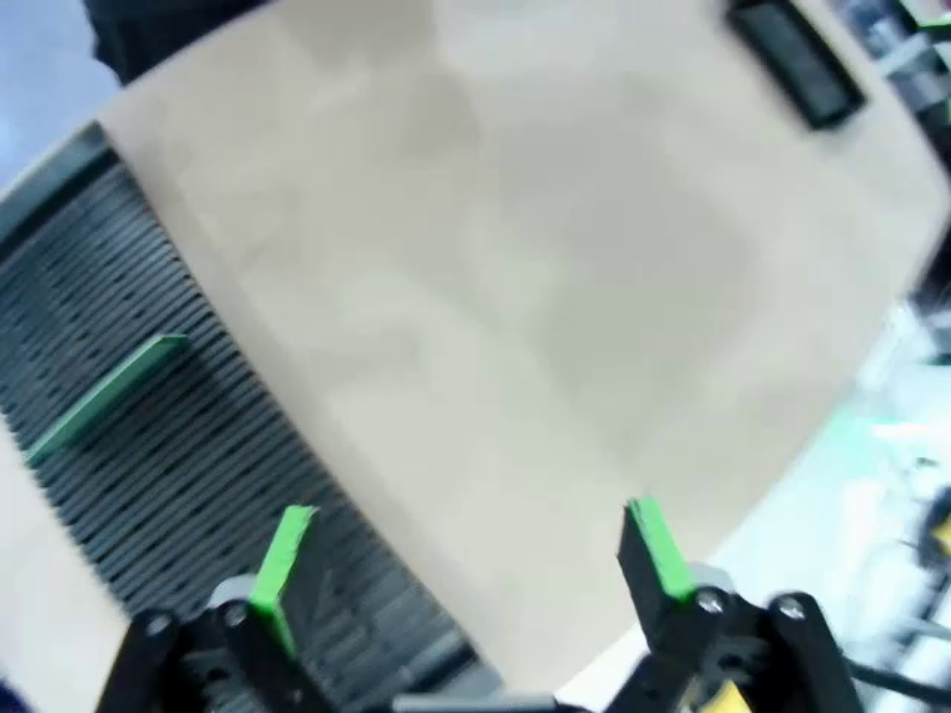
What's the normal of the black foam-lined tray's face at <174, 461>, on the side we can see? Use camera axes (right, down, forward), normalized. [0.19, -0.13, -0.97]
